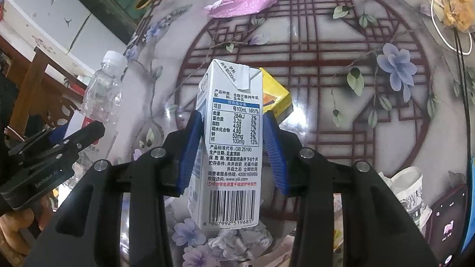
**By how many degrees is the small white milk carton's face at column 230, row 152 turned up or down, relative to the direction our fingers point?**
41° up

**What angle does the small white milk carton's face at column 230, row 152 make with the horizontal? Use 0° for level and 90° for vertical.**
40°

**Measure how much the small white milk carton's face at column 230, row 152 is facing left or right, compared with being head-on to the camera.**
19° right

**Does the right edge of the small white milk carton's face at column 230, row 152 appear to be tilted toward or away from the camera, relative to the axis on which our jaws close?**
away

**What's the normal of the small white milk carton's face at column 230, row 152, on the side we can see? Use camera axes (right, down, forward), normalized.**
[0.35, -0.12, -0.93]

